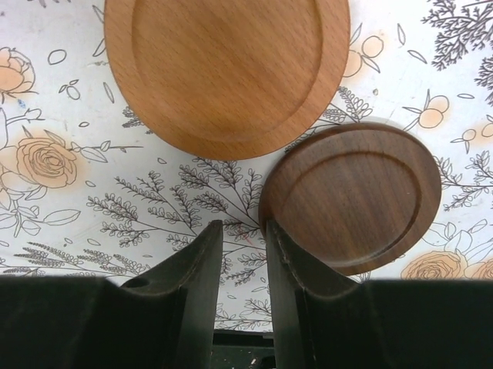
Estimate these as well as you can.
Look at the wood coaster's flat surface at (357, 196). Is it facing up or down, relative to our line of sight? down
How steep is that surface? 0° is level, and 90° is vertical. 2 deg
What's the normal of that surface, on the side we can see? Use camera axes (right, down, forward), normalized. [0.05, 0.47, -0.88]
